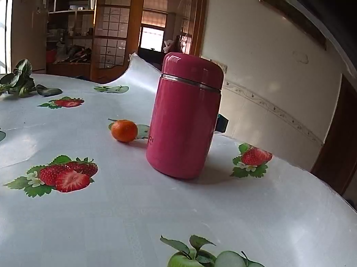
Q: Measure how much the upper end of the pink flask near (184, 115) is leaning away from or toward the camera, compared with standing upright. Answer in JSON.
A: {"direction": "away", "degrees": 4}
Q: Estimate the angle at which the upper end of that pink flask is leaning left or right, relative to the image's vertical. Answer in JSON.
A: {"direction": "right", "degrees": 11}
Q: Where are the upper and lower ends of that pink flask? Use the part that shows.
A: (193, 55) and (171, 176)
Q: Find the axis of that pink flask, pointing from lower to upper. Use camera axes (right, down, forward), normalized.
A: x=0.23, y=-0.95, z=-0.20
